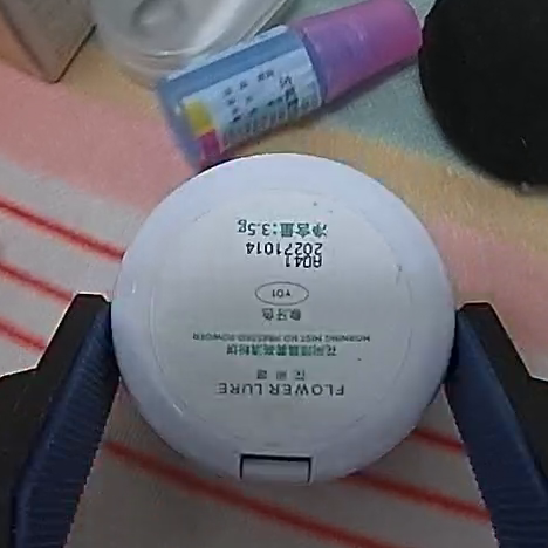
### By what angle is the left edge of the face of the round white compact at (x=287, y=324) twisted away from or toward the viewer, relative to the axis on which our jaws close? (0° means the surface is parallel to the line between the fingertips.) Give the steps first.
Normal (right, down, forward): x=-0.03, y=-0.25, z=-0.97
Line between the fingertips: x=1.00, y=0.00, z=0.00
Result: Away from the viewer by 2°.

